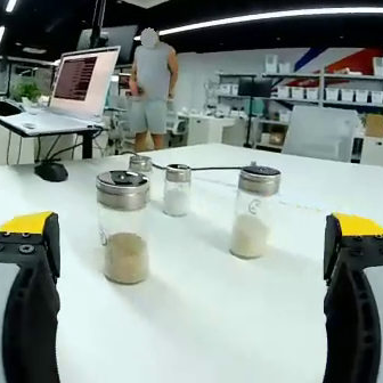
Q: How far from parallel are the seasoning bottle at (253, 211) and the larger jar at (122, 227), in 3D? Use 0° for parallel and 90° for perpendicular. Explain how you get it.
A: Ends: lower (246, 258); upper (259, 163)
Axis, upper to lower (right, down, forward): x=-0.03, y=0.92, z=0.39
Other ends: upper (119, 171); lower (129, 283)
Other axis, lower to upper: x=0.04, y=-0.92, z=-0.39
Result: 1°
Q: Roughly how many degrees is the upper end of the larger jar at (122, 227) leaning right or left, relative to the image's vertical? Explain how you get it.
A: Ends: upper (119, 171); lower (129, 283)
Result: 5° left
